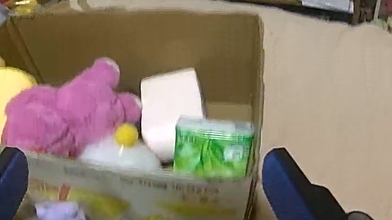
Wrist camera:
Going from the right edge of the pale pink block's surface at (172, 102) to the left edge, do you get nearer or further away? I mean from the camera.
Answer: Further away
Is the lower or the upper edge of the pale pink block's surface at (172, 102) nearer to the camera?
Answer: The lower edge
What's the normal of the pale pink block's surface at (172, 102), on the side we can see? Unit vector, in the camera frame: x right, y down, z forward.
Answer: [-0.15, -0.64, -0.76]
